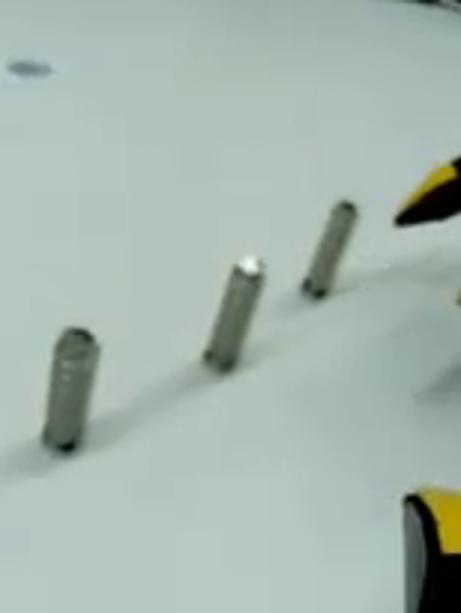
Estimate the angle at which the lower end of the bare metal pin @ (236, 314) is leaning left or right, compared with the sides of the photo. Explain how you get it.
Ends: lower (217, 370); upper (254, 258)
Result: Left by 18 deg

